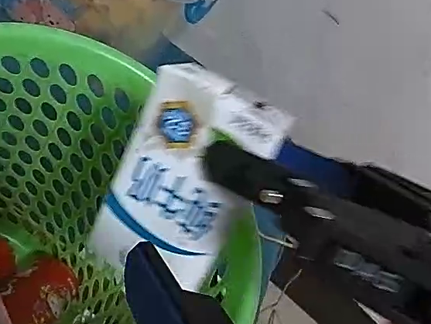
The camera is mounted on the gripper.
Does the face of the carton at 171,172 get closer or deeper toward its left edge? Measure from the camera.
deeper
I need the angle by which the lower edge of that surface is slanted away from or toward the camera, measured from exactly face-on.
away from the camera by 15 degrees
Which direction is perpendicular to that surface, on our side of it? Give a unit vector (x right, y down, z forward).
[-0.29, 0.22, -0.93]
